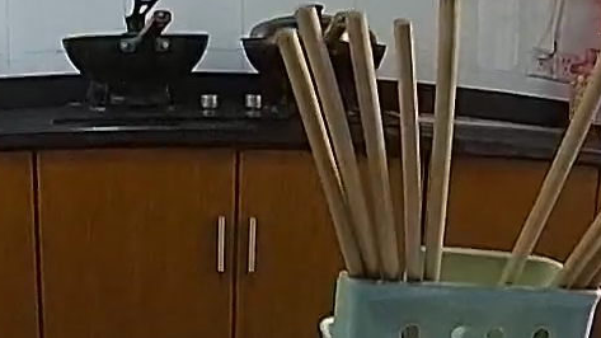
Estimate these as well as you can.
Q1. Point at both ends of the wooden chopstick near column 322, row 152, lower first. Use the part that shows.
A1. column 356, row 277 and column 284, row 29

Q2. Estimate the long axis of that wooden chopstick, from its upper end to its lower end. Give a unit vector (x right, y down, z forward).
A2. x=0.25, y=0.82, z=0.51

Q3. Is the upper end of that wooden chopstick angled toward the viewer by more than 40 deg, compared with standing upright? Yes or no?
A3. No

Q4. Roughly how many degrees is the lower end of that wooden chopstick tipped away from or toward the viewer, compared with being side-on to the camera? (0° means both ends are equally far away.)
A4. Away from the viewer by 31 deg

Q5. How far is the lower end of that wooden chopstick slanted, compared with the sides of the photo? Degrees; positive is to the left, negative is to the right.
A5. -16

